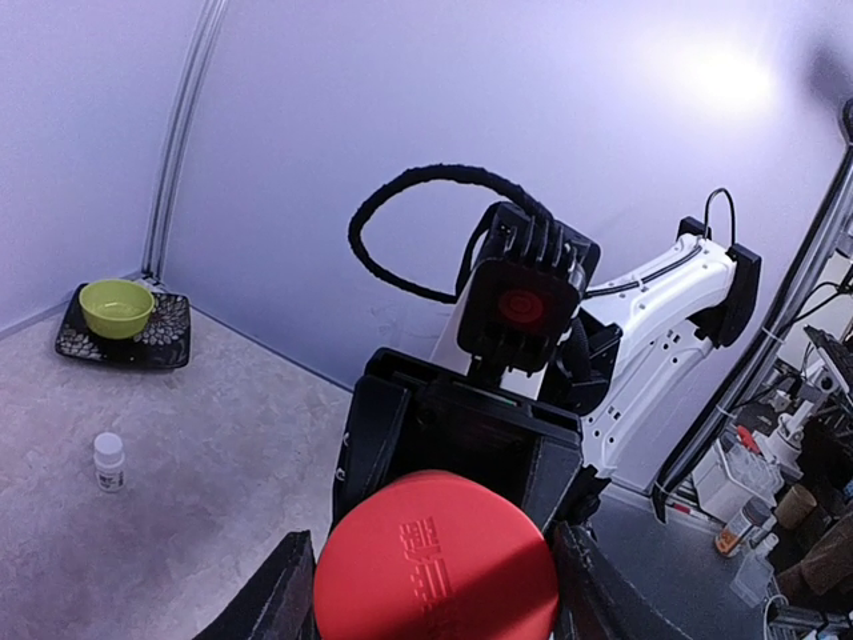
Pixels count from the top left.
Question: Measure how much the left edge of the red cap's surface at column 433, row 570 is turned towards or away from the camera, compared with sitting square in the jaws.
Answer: 1° towards

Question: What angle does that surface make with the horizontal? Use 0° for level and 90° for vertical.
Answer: 42°

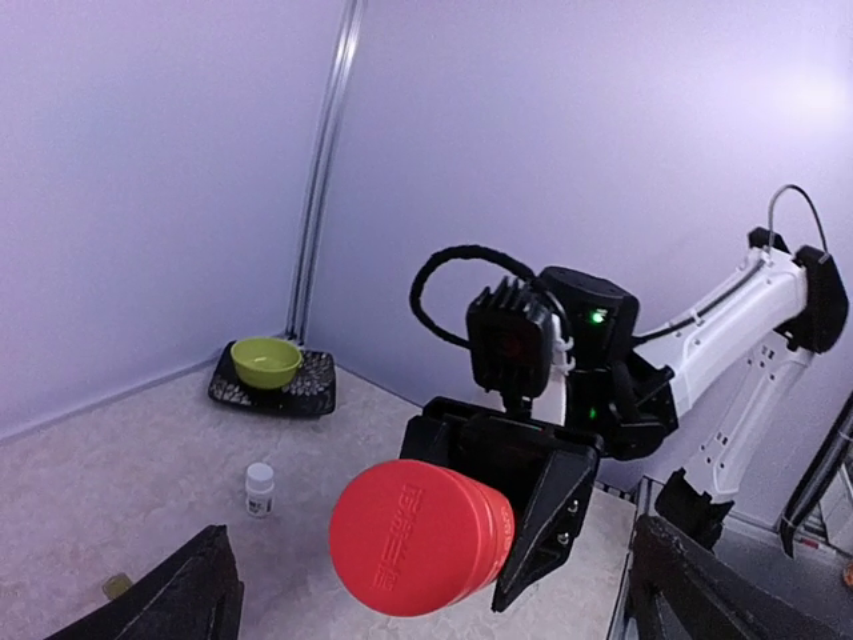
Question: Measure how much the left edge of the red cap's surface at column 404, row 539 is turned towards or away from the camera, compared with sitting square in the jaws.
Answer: 19° away

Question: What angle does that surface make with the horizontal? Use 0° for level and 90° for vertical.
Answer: 58°

